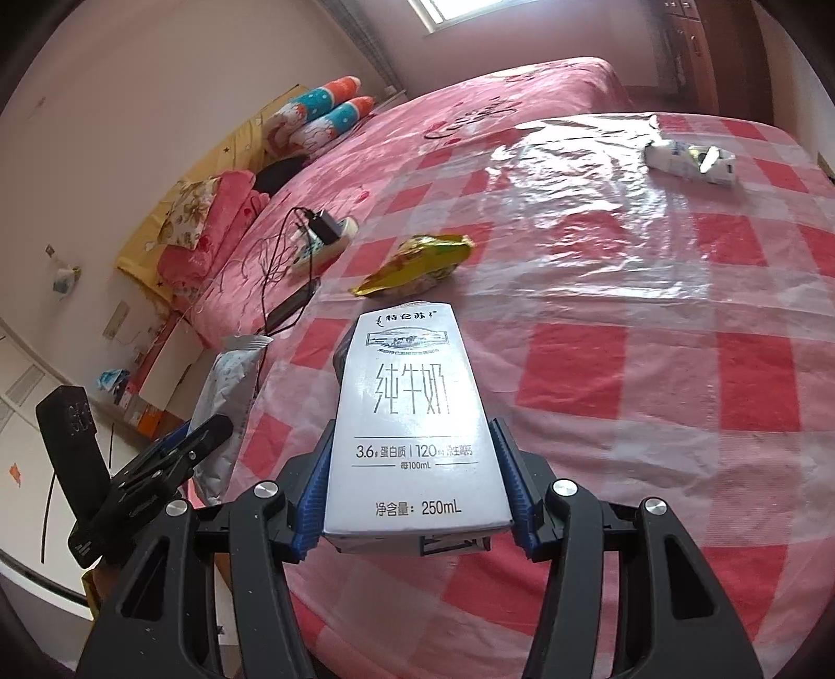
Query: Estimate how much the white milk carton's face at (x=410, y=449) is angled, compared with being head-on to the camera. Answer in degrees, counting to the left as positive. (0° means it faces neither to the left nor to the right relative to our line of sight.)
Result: 3
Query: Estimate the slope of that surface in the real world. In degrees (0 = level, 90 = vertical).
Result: 32 deg
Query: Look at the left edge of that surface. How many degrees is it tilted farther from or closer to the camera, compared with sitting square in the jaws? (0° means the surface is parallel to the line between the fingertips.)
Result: Farther from the camera by 1 deg
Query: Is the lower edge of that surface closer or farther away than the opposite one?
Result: Closer
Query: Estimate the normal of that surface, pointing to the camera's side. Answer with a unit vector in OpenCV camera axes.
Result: (-0.02, -0.82, -0.58)
